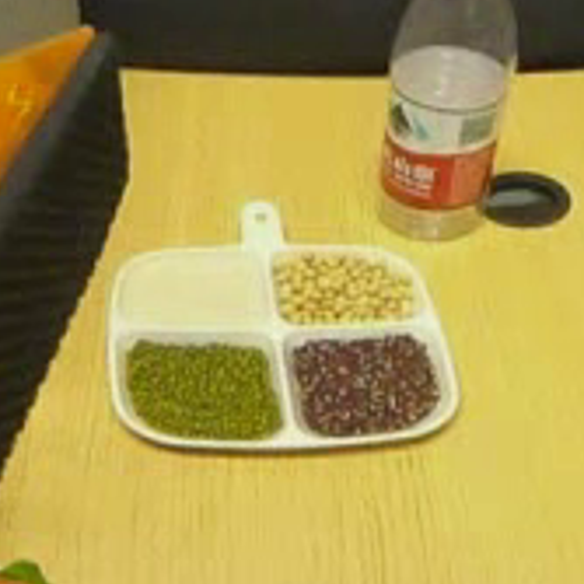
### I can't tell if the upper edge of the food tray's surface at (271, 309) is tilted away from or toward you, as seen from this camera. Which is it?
away from me

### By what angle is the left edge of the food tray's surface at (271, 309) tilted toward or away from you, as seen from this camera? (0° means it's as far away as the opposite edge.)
away from me by 4°

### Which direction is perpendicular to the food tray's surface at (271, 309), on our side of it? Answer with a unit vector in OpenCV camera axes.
x=-0.04, y=-0.56, z=-0.83

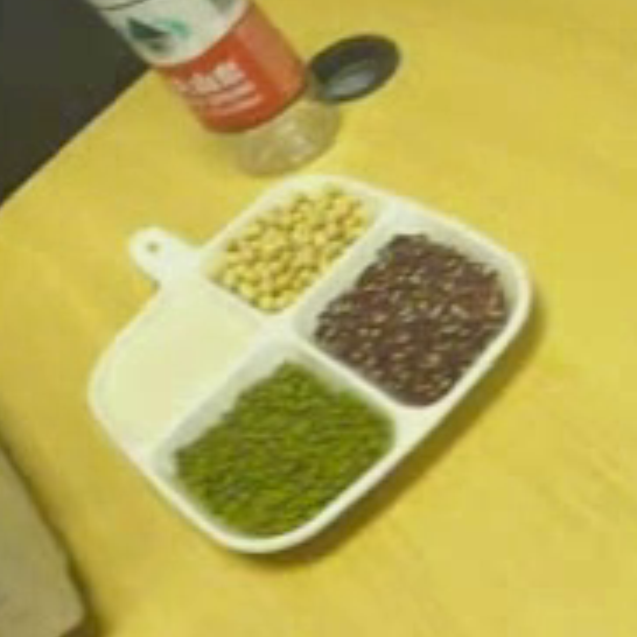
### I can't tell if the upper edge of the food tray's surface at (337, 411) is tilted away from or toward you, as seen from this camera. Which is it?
away from me

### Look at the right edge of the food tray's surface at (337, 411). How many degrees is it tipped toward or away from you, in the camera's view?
toward me by 27°

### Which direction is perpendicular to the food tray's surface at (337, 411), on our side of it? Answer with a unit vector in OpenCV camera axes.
x=-0.42, y=-0.55, z=-0.72

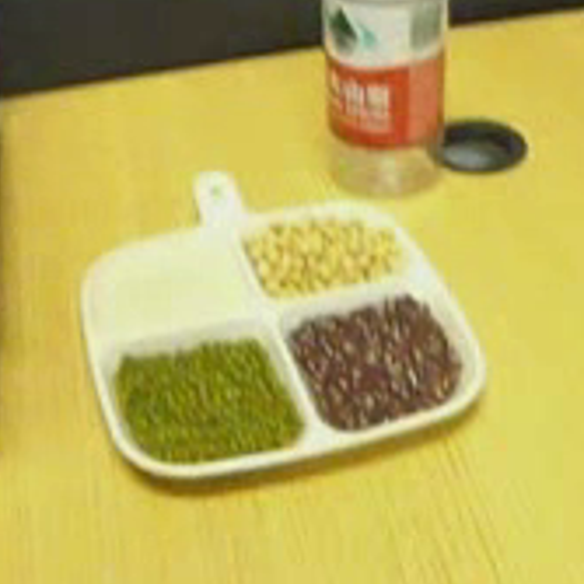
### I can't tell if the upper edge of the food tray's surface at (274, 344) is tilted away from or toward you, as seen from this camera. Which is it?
away from me

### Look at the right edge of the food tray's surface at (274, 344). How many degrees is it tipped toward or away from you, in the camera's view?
toward me by 7°

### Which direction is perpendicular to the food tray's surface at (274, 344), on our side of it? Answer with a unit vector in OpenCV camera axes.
x=-0.08, y=-0.70, z=-0.71

